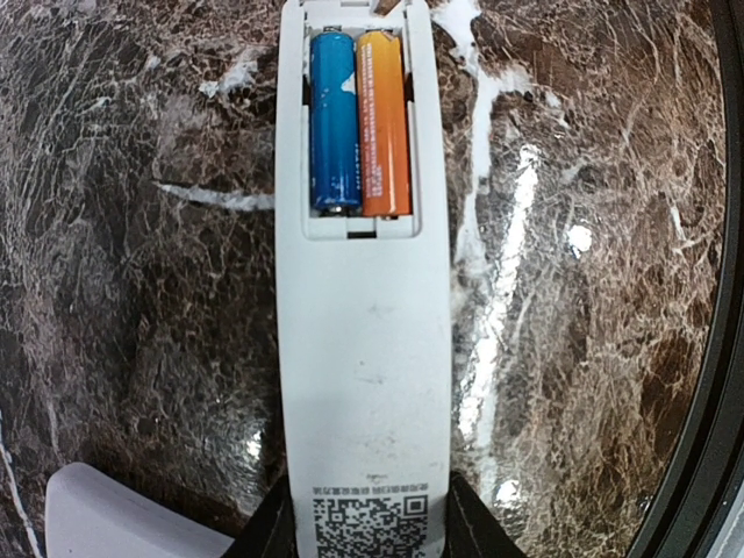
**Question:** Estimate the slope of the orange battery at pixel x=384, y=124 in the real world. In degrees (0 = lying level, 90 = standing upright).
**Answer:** 1 degree.

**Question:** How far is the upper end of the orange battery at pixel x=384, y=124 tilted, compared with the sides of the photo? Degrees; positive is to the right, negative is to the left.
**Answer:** -3

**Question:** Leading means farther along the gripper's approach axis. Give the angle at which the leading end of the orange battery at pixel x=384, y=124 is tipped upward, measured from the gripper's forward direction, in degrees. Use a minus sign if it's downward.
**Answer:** 67

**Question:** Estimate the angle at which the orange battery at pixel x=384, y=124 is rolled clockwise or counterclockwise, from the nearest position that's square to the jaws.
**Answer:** 1 degree CCW.

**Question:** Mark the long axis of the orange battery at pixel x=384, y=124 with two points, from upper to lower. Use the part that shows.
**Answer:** x=379, y=31 and x=388, y=216

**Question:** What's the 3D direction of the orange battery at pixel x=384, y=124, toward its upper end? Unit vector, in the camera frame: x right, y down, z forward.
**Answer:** (-0.03, -1.00, 0.00)

